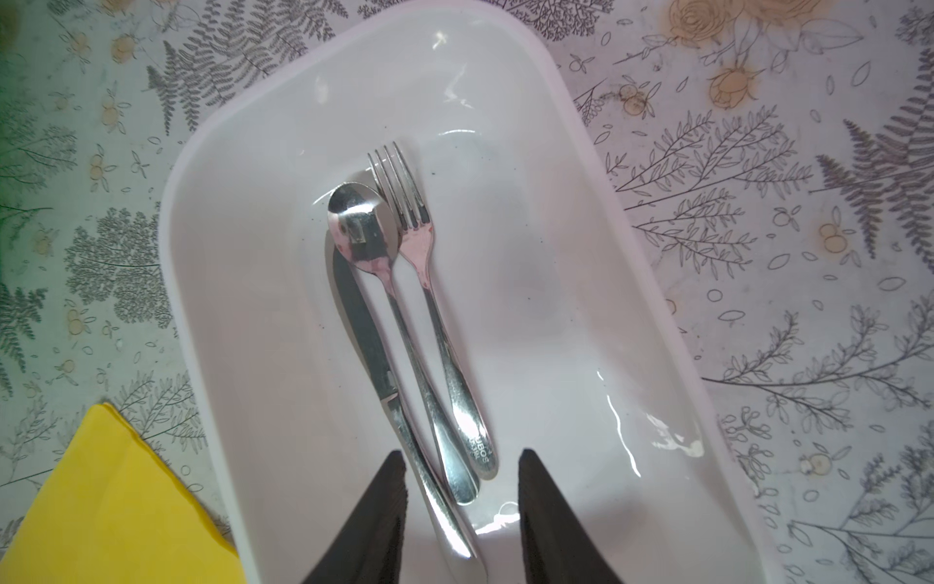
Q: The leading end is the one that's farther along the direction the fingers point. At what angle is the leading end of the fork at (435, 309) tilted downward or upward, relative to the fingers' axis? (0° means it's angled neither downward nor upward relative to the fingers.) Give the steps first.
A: Ends: upper (388, 143); lower (484, 481)
Axis, lower to upper (right, down, forward): [-0.30, -0.95, 0.08]
Fingers: [-0.02, -0.47, 0.88]
Result: 57° up.
